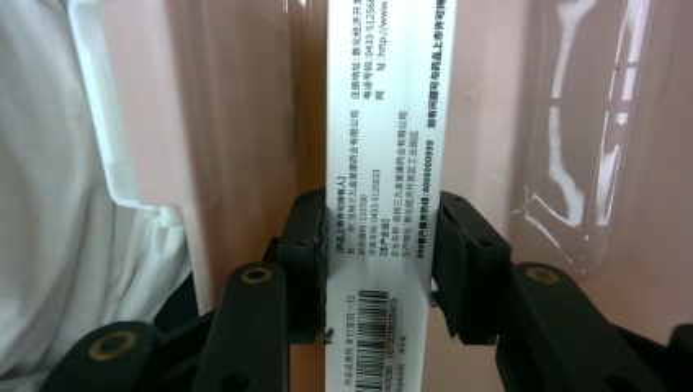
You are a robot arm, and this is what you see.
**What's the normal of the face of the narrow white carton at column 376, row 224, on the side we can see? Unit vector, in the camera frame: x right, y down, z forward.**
(-0.05, 0.28, -0.96)

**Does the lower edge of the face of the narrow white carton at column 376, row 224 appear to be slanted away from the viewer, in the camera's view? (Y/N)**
Y

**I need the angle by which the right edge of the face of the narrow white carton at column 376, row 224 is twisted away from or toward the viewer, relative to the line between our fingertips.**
3 degrees toward the viewer

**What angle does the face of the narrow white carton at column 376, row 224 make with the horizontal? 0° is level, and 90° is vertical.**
2 degrees

